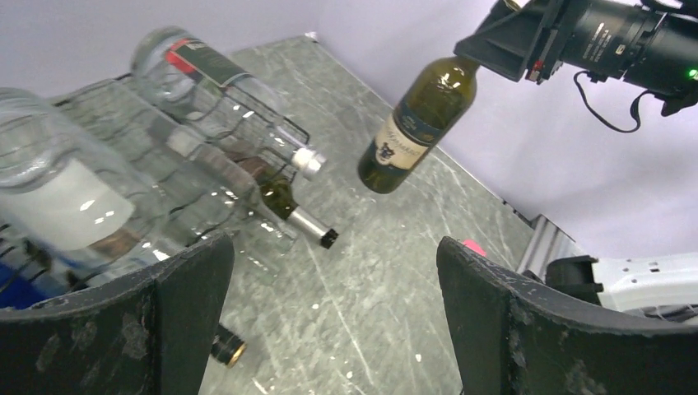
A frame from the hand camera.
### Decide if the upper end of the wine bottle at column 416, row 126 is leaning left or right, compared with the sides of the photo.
right

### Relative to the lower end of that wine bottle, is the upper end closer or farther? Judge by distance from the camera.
closer

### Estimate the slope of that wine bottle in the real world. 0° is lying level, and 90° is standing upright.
86 deg

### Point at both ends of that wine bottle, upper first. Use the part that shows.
column 469, row 58 and column 367, row 187

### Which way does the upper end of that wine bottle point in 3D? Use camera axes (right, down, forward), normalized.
x=0.44, y=-0.58, z=-0.69

